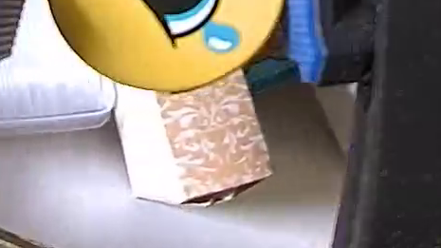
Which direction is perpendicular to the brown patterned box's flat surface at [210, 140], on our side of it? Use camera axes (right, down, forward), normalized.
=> x=0.22, y=-0.06, z=-0.97
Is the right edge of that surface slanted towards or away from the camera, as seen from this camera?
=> away from the camera
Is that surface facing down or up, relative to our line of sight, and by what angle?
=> 2 degrees up
